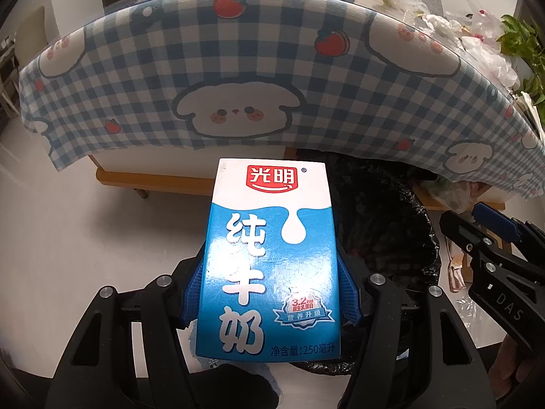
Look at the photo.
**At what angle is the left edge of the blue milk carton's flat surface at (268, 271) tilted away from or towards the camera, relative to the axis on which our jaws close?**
towards by 2 degrees

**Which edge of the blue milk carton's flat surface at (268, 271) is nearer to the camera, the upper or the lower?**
lower

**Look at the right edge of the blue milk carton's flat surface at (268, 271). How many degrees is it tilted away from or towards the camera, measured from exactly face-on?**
away by 2 degrees

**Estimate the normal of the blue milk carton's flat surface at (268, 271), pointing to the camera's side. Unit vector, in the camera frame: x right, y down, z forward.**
[0.06, -0.49, -0.87]

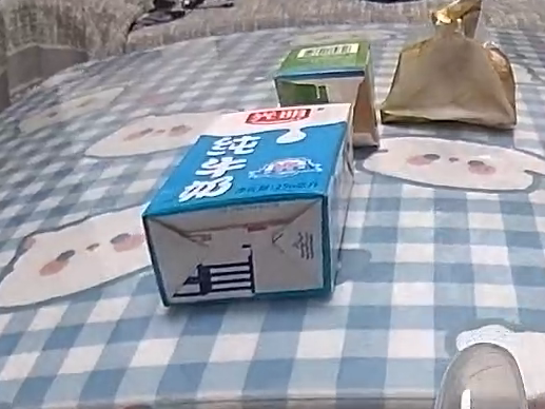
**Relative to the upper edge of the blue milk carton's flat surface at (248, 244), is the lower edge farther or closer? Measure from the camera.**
farther

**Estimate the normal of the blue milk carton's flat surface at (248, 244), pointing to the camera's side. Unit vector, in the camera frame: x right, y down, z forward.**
[-0.17, 0.43, -0.89]

